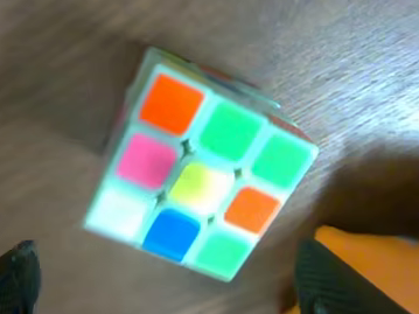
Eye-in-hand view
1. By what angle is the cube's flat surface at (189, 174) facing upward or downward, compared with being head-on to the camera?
27 deg down
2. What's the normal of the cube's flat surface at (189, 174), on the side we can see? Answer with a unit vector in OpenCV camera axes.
[0.16, 0.41, -0.90]
